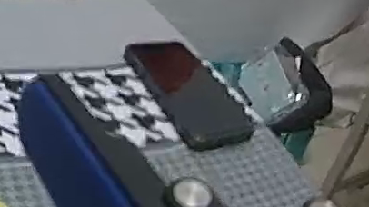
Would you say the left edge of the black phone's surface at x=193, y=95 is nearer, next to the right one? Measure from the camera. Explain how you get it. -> Normal (right, down, forward): [0.28, -0.80, -0.52]
Result: yes
